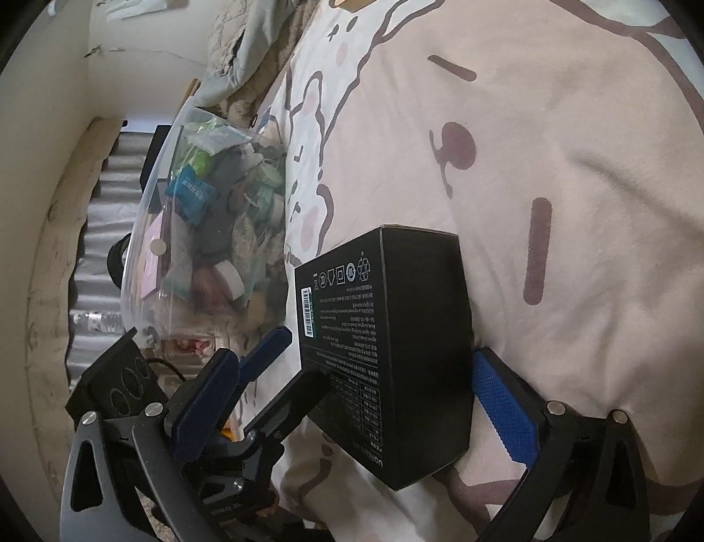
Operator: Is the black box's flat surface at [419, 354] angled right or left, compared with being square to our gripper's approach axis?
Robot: Right
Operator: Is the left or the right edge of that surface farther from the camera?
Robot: The right edge
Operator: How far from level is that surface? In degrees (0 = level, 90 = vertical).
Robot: 81°
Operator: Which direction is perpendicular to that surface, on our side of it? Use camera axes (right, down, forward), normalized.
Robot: (0.34, -0.15, -0.93)
